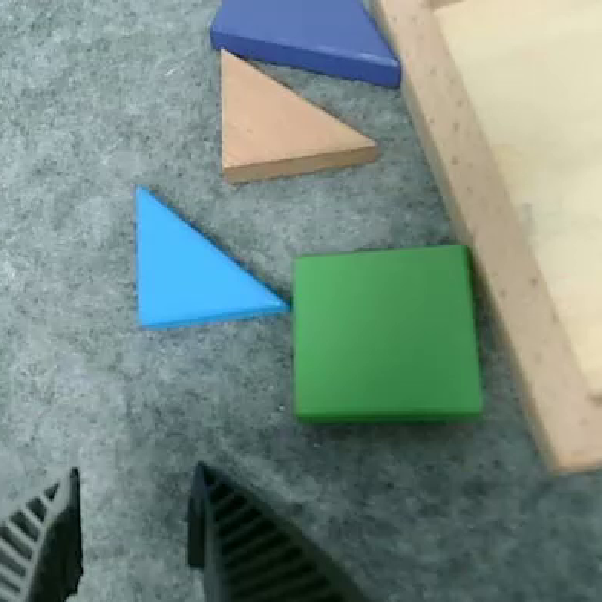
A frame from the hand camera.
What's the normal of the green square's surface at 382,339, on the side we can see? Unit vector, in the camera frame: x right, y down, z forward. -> (-0.05, -0.34, -0.94)
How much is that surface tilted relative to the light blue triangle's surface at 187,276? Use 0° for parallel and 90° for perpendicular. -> 2 degrees
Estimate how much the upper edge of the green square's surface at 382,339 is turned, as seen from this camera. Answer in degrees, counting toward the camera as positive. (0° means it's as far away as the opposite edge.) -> -17
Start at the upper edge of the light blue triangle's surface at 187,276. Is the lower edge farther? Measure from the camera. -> no
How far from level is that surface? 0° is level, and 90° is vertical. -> 2 degrees
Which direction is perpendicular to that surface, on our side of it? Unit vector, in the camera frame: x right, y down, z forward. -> (-0.02, -0.32, -0.95)
